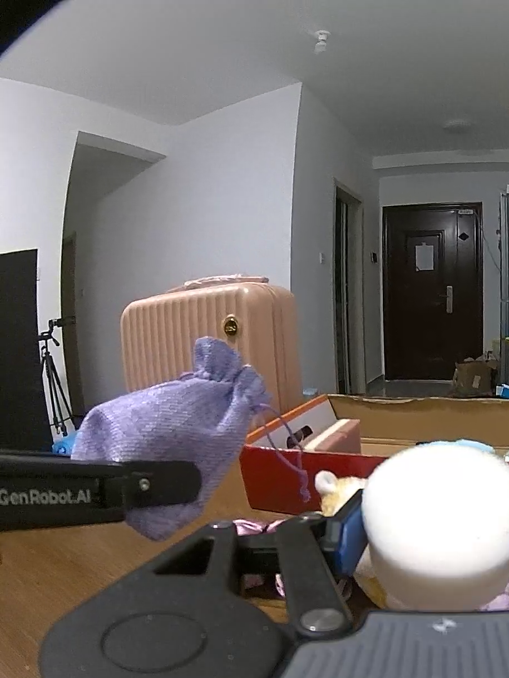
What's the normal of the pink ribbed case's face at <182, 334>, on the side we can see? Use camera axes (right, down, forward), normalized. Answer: x=-0.51, y=0.07, z=-0.86
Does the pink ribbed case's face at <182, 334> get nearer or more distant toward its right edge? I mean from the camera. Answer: nearer
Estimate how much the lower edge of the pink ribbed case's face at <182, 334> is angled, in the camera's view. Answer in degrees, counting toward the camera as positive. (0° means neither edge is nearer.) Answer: -5
